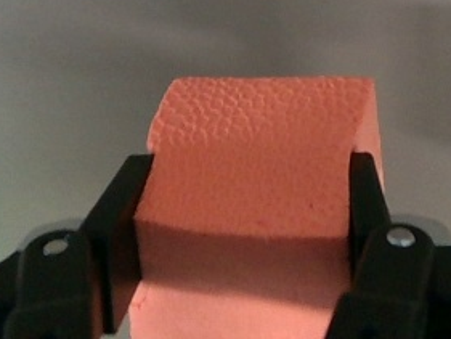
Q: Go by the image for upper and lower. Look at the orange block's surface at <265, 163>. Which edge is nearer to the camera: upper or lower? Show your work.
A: Normal (right, down, forward): x=-0.11, y=-0.70, z=-0.70
Result: lower
